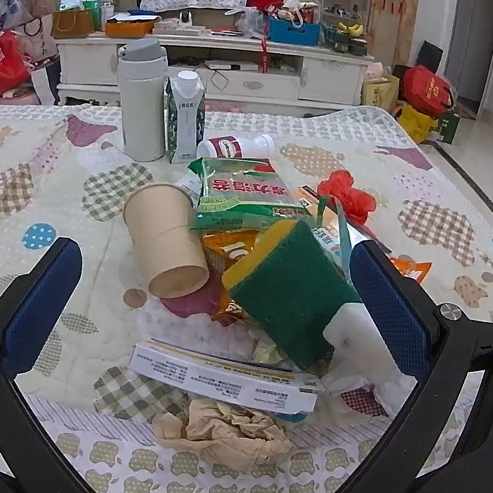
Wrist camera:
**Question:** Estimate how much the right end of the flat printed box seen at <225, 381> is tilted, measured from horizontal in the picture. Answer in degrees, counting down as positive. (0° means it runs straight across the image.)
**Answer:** 14

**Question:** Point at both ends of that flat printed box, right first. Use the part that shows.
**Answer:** <320, 398> and <132, 350>

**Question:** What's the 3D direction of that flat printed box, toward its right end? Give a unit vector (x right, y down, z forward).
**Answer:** x=0.97, y=0.25, z=-0.03

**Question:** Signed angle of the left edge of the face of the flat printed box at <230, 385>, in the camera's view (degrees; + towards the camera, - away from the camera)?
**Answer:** 0

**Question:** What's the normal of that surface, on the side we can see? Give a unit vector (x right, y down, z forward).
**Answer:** x=0.03, y=-0.32, z=-0.95

